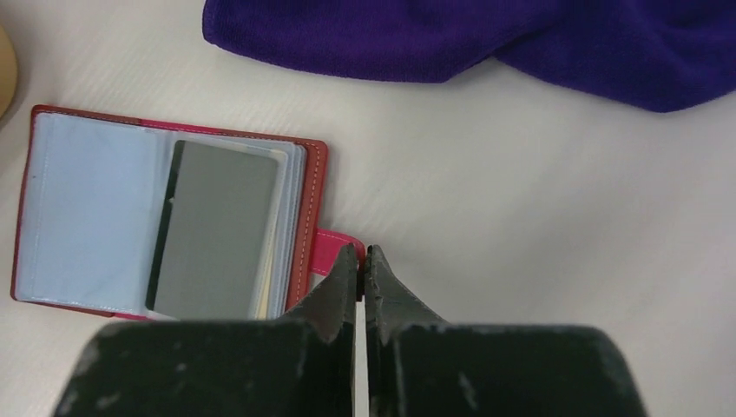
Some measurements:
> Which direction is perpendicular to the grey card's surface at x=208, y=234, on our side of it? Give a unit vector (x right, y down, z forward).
[-0.13, 0.03, -0.99]
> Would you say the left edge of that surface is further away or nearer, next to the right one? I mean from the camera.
further away
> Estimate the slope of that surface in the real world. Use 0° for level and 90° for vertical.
4 degrees
